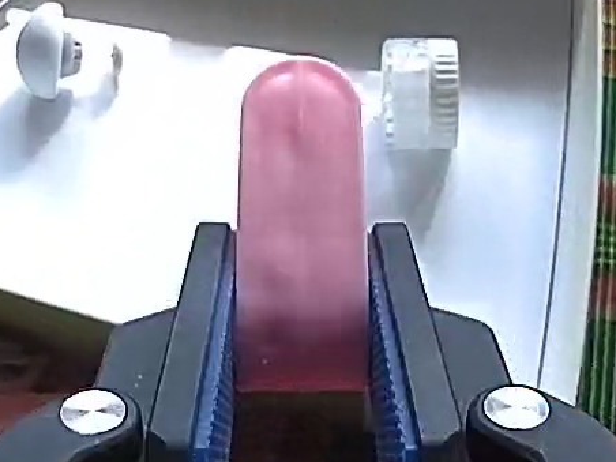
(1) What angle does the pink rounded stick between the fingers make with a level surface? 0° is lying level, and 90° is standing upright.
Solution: 18°.
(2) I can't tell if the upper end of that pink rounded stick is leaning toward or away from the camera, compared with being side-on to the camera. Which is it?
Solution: Away.
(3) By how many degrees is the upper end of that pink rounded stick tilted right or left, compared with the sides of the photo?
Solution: Left by 1°.
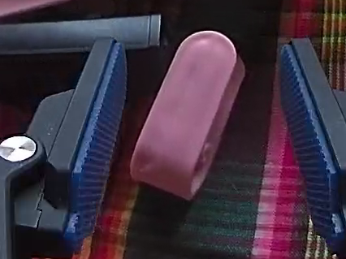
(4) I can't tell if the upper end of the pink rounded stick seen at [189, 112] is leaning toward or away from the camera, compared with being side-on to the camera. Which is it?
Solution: Away.
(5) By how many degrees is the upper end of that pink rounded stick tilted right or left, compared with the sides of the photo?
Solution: Right by 19°.
